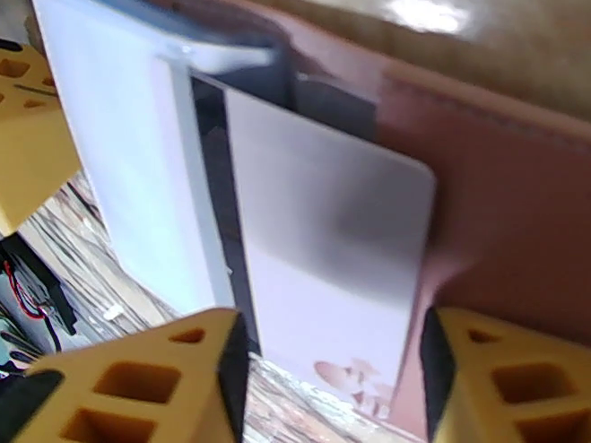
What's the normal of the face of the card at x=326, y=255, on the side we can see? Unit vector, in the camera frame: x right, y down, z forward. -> x=-0.55, y=0.60, z=-0.57
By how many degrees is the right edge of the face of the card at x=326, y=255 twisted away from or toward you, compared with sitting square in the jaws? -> 30 deg toward
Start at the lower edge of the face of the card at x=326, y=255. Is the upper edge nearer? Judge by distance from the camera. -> yes
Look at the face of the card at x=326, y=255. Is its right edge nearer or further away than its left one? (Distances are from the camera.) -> nearer
